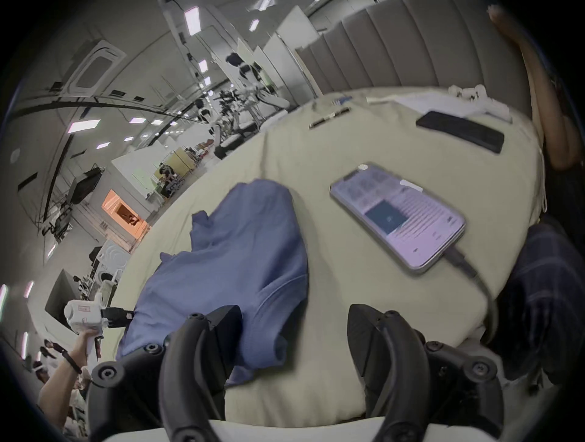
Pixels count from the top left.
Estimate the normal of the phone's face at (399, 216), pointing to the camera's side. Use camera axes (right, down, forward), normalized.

[-0.49, -0.62, -0.61]

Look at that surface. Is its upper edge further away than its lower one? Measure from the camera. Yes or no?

yes

